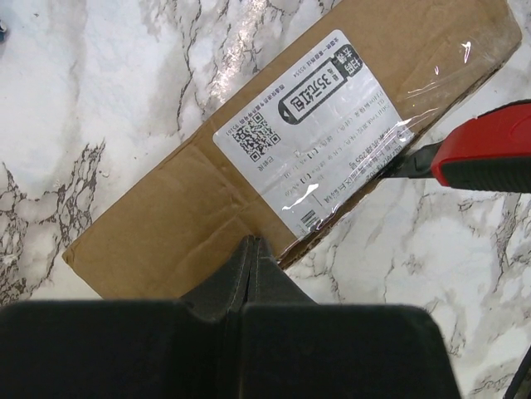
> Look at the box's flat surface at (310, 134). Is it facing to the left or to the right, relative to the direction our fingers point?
to the right
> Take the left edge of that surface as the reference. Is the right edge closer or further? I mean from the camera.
further
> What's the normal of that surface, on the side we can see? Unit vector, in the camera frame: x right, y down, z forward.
[0.13, 0.09, -0.99]
